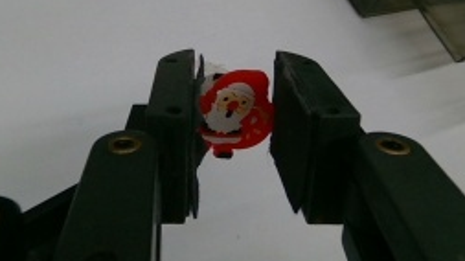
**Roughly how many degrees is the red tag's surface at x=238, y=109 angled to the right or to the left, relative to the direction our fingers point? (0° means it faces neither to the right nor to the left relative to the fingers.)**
9 degrees right.

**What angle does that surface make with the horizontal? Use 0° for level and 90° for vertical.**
43 degrees.

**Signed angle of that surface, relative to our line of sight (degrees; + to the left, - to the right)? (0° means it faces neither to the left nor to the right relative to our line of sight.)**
-13

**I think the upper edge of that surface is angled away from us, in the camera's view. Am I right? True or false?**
False.

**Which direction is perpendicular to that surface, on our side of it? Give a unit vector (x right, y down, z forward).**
x=0.21, y=0.29, z=-0.94

